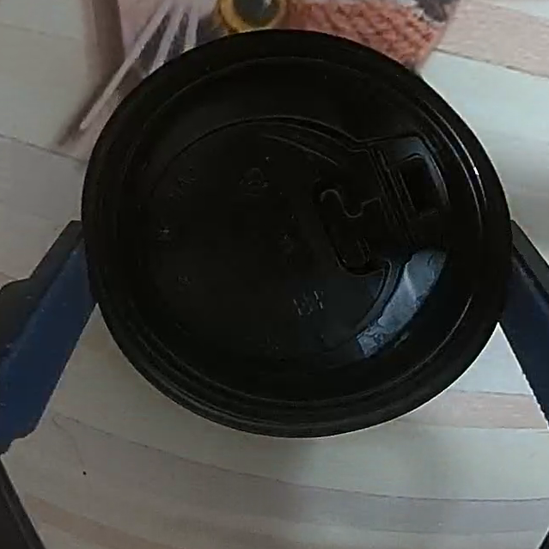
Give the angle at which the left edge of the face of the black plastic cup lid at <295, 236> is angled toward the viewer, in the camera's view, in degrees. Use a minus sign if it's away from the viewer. -3
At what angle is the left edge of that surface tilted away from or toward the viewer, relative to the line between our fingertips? 4° away
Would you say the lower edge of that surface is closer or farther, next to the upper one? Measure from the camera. Farther
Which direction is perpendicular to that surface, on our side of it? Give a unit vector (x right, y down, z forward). [-0.09, 0.26, -0.96]
